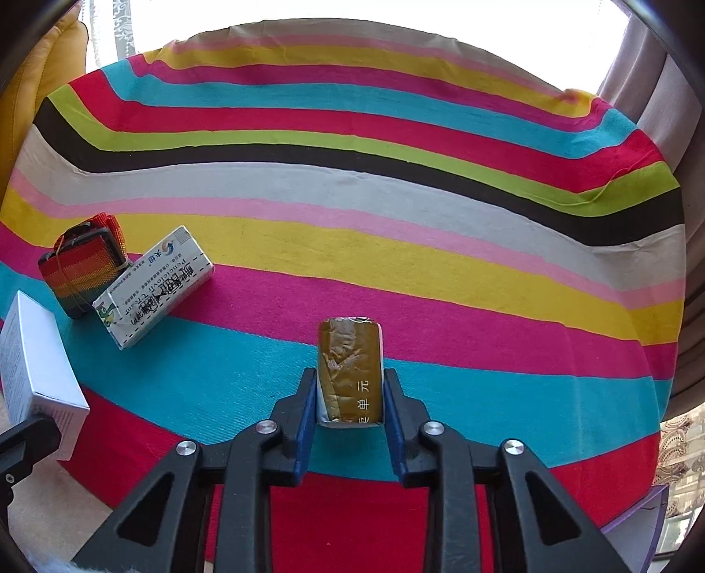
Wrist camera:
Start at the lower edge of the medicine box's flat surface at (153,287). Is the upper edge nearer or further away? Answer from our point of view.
Further away
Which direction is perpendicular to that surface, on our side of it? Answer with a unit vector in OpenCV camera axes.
x=0.49, y=-0.15, z=-0.86
